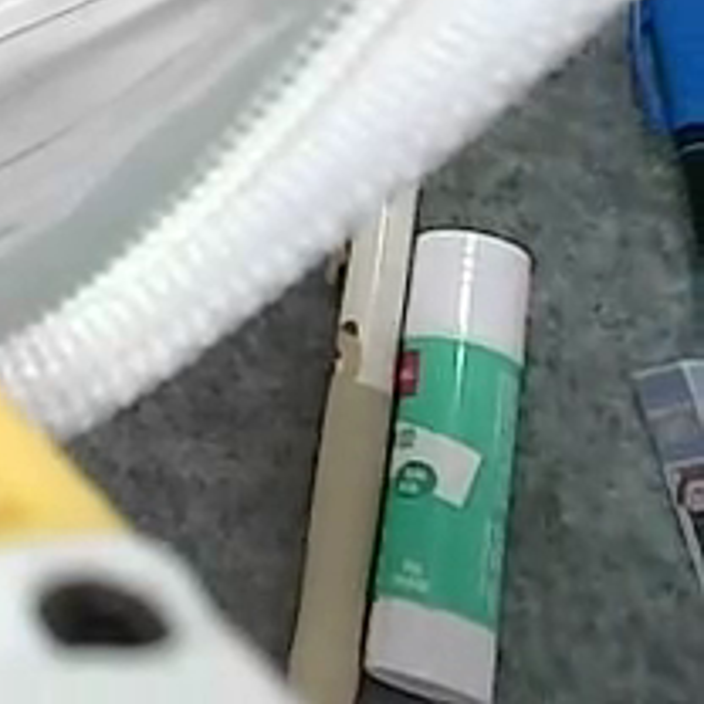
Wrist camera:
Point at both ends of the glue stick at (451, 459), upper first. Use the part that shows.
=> (473, 231) and (424, 700)
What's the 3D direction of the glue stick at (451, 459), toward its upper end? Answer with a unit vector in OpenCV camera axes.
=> x=0.17, y=-0.94, z=0.29
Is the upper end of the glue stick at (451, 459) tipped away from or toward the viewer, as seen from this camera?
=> away
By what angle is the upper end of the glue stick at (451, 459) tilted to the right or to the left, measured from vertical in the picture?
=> 6 deg right
